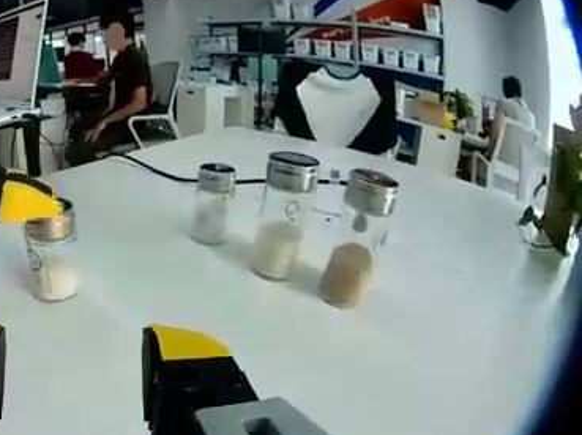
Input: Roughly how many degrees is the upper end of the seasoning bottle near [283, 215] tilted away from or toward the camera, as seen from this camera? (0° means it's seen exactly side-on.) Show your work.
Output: Ends: upper [296, 152]; lower [266, 277]
Axis, lower to upper (right, down, forward): (0.23, -0.91, -0.36)
Result: toward the camera by 22°
